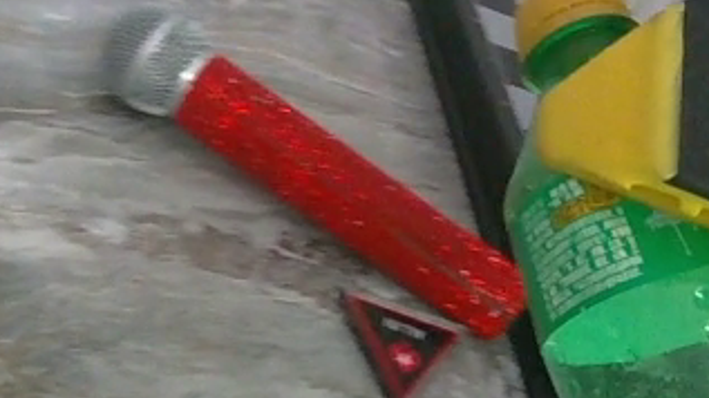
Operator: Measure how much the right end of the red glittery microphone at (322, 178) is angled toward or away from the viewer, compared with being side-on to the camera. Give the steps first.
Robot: Ends: right (516, 317); left (115, 29)
Axis, left to right (right, down, forward): x=0.81, y=0.58, z=0.05
Result: 0°
